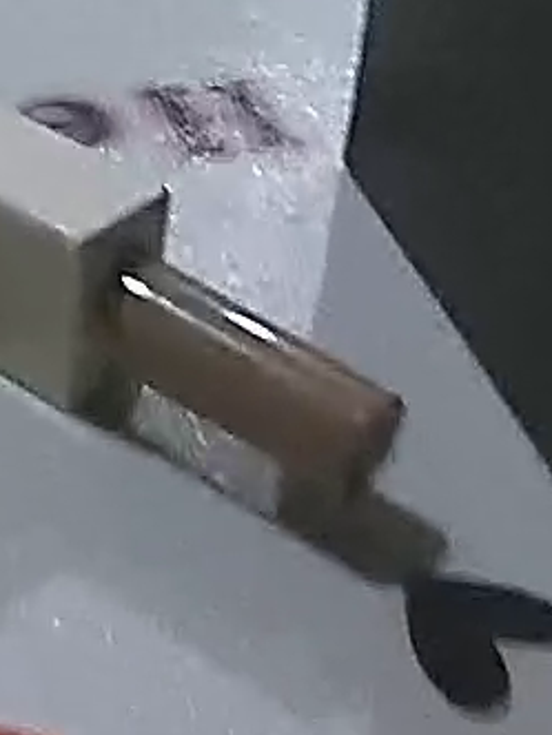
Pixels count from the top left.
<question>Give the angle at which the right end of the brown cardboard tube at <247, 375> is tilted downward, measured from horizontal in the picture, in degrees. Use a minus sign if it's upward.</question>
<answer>31</answer>
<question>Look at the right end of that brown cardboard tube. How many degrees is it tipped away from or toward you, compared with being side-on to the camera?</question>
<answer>22 deg toward me.</answer>
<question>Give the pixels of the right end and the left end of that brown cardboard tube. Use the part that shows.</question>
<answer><383, 458> and <110, 293></answer>
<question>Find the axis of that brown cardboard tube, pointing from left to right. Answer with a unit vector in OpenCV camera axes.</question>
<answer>(0.80, 0.48, -0.36)</answer>
